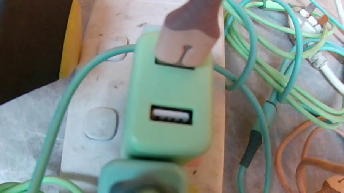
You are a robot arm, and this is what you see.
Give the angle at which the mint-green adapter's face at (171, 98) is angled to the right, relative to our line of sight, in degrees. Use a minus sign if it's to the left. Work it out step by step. Normal (right, down, forward): [0.15, -0.37, -0.92]
Result: 9
